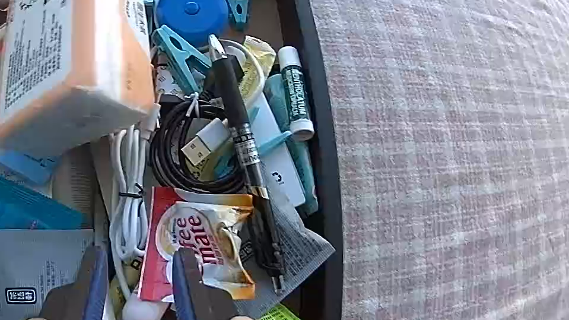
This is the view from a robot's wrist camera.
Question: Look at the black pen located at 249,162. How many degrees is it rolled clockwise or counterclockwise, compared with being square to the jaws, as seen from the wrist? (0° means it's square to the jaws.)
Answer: Counterclockwise by 14 deg

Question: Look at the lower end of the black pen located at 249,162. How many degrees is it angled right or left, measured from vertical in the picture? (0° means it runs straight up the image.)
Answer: Right by 14 deg

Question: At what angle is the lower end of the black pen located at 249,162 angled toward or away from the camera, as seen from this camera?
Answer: Toward the camera by 2 deg

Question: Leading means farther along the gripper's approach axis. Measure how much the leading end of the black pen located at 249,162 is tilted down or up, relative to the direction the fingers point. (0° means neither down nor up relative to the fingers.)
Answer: Up by 69 deg

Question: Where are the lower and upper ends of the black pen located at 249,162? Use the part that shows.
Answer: 277,292 and 211,35

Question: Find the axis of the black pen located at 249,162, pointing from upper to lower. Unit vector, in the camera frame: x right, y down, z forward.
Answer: x=0.25, y=0.97, z=-0.01

